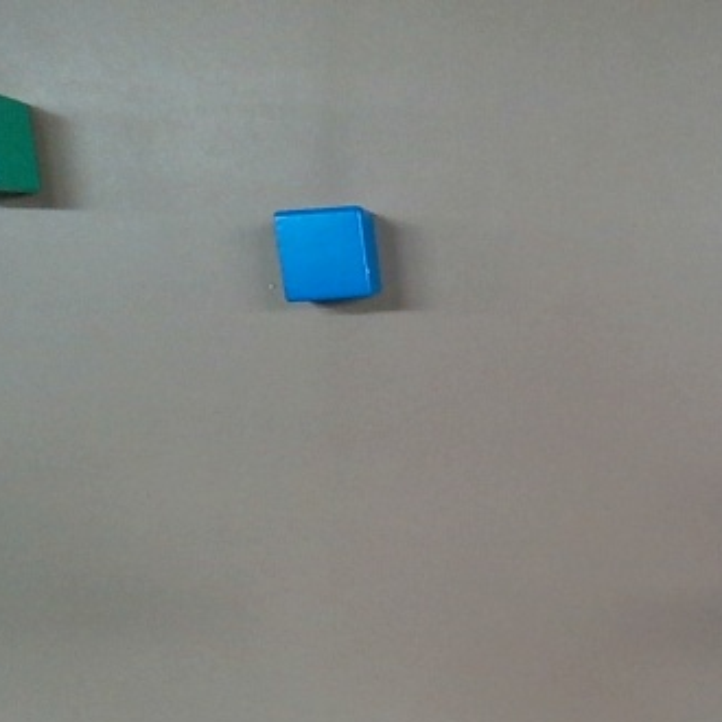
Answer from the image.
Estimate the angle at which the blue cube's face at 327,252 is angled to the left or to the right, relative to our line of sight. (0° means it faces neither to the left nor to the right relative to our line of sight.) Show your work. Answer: Normal (right, down, forward): (-0.21, 0.20, -0.96)
Result: to the left by 14 deg
